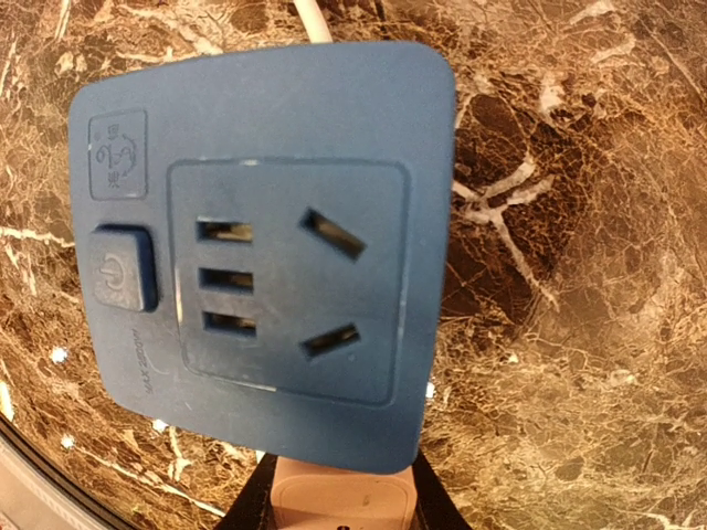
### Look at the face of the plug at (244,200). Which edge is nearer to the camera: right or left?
right

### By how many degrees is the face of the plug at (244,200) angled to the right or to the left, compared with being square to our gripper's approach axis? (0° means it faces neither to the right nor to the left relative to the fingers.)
left by 12 degrees

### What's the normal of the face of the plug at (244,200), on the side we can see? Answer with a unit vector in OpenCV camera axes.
(-0.18, 0.24, -0.95)

